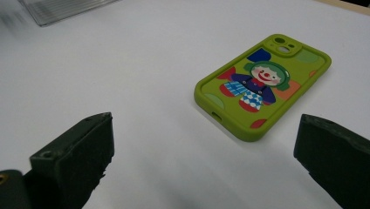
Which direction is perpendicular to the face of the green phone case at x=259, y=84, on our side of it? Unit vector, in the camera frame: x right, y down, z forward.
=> (-0.01, -0.63, -0.77)
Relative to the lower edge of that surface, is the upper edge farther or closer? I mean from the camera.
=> Farther.
